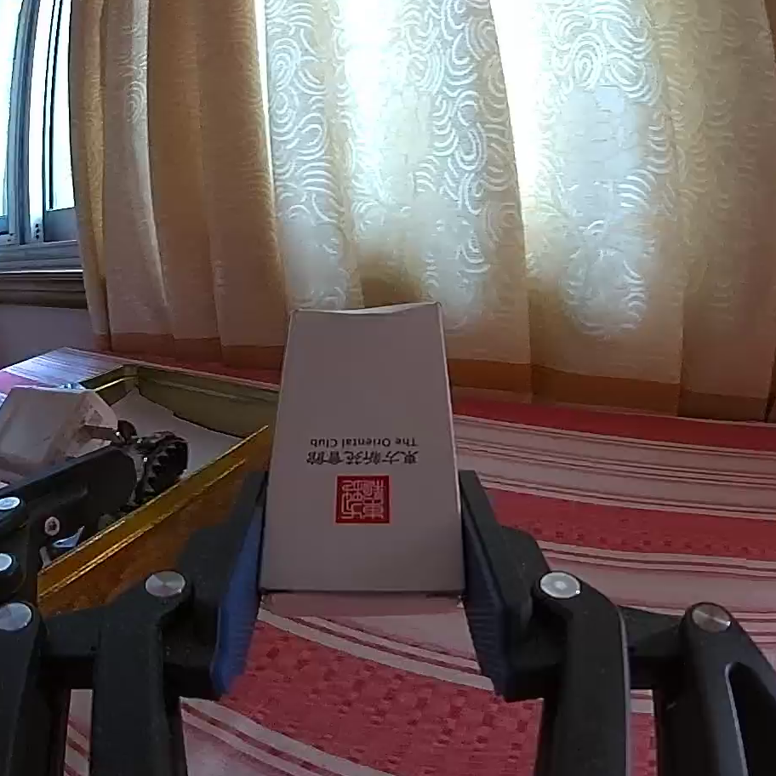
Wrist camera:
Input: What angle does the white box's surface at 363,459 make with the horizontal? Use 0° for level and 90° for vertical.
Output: 36°
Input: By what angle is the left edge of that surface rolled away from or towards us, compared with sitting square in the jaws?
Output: away by 6°
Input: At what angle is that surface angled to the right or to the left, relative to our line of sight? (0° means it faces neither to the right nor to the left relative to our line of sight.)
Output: left by 5°
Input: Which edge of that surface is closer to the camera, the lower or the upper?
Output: lower
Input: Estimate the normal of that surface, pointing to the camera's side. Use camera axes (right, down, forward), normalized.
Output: x=-0.05, y=-0.55, z=-0.83
